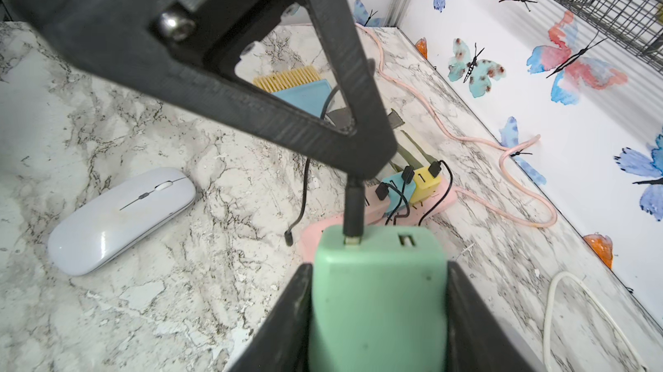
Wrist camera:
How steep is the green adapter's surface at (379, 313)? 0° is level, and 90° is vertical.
42 deg
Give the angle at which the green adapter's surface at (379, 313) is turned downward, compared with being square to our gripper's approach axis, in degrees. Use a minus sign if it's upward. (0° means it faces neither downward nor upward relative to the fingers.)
-31
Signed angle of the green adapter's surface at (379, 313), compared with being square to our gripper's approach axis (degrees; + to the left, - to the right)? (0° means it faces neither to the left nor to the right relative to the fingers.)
-5
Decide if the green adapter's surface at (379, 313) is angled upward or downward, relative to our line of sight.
down
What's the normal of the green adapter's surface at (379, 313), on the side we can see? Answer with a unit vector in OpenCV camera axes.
(-0.06, 0.14, -0.99)
